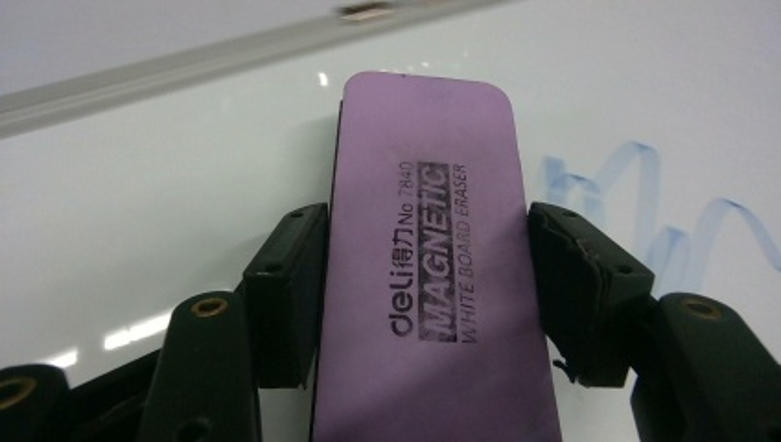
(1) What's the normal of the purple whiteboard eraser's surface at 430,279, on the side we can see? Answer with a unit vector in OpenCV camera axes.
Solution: (0.11, -0.41, -0.91)
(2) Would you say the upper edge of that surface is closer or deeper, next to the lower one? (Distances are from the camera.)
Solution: Deeper.
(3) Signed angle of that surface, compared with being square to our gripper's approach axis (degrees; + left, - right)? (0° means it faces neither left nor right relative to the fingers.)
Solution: -8
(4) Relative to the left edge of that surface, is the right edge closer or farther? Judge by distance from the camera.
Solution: Farther.
